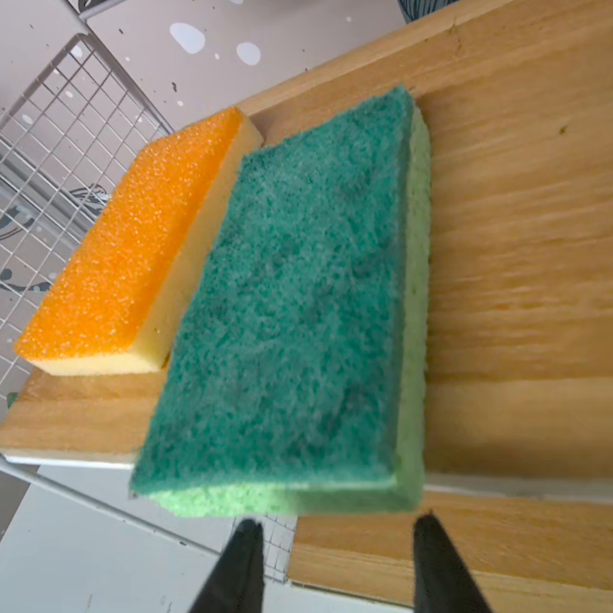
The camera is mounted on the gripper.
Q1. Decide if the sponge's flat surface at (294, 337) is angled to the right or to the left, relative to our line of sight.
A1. left

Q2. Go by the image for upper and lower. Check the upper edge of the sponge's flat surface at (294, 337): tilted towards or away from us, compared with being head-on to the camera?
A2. away

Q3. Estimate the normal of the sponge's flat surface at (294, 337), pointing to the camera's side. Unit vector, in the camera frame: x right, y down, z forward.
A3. x=-0.52, y=-0.55, z=-0.65

